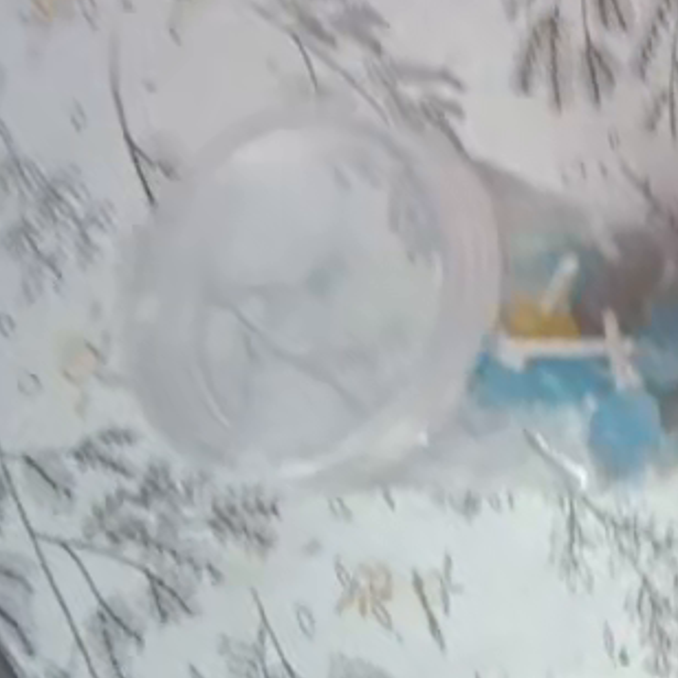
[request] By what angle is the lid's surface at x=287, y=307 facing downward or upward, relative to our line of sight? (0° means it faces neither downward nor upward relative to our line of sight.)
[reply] Upward by 9°.
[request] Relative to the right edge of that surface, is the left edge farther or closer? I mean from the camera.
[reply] Farther.
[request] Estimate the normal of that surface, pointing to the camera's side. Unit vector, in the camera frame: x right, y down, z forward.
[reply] [-0.54, -0.11, -0.84]
